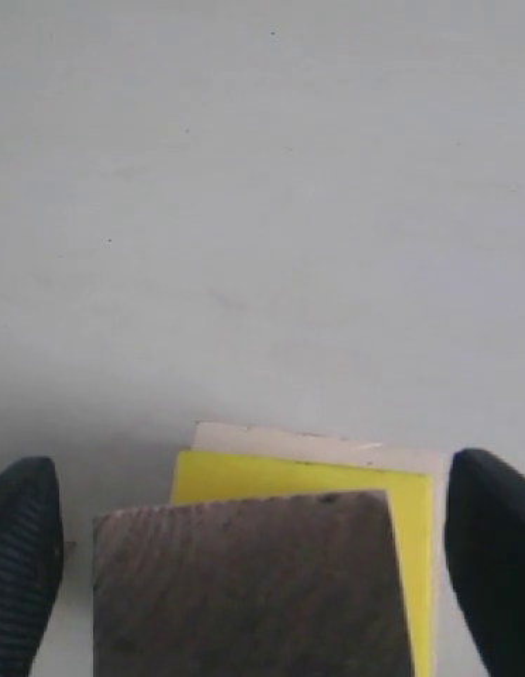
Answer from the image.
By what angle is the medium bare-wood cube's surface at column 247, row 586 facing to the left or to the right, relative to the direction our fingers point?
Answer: To the left by 9 degrees
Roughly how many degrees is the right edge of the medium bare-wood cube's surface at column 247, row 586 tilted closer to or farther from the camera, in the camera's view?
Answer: Closer to the camera by 5 degrees
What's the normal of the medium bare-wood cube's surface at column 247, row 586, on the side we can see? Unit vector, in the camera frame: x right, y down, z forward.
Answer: x=-0.06, y=-0.30, z=-0.95
